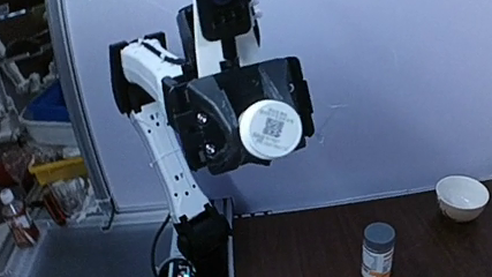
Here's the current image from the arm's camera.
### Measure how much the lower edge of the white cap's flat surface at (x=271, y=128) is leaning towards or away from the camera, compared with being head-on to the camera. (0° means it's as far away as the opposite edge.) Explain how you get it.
Normal (right, down, forward): x=0.13, y=0.11, z=-0.99
Result: Away from the camera by 5 degrees.

